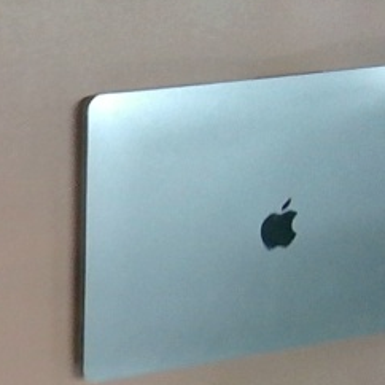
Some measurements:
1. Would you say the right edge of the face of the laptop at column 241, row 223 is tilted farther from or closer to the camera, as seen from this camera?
farther
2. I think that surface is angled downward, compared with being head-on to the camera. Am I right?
yep
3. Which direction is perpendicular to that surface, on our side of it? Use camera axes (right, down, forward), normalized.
[0.58, 0.18, -0.79]
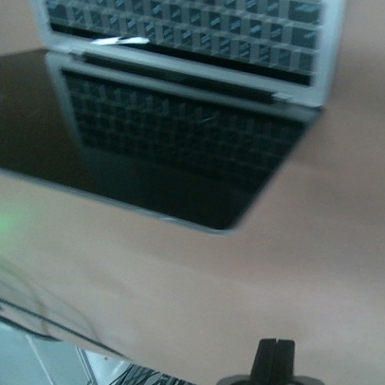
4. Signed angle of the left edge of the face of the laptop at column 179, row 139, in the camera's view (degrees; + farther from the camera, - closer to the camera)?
3
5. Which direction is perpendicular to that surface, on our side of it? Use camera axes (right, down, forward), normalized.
[-0.02, -0.85, -0.53]
